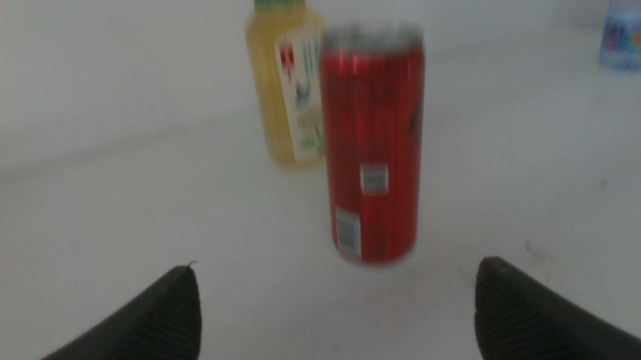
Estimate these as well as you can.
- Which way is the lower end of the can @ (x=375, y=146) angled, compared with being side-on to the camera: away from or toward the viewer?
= away
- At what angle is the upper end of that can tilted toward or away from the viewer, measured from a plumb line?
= toward by 2 degrees
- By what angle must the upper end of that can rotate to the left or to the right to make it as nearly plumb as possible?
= turn it left by 3 degrees
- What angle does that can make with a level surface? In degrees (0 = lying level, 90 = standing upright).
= 86 degrees
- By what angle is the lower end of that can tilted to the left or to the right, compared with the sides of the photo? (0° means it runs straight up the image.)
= left by 1 degree
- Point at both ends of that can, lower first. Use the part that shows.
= (x=373, y=263) and (x=377, y=23)
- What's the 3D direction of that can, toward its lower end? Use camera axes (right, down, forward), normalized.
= (0.05, 0.83, 0.55)
